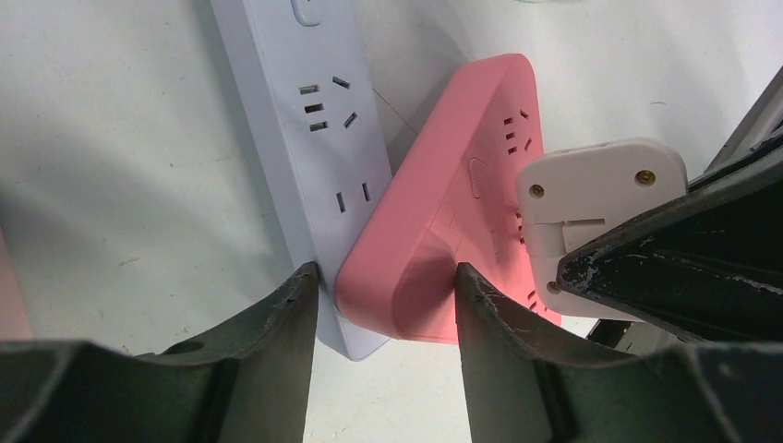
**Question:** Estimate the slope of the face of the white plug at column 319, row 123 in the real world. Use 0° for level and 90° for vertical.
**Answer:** 17 degrees

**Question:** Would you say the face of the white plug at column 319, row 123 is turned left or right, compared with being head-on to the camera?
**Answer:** right

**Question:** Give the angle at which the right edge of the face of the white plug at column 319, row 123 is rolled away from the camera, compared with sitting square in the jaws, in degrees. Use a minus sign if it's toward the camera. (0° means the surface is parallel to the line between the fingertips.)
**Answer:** 41

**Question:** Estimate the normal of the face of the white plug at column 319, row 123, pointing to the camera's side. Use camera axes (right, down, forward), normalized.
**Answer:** [0.65, 0.08, -0.76]

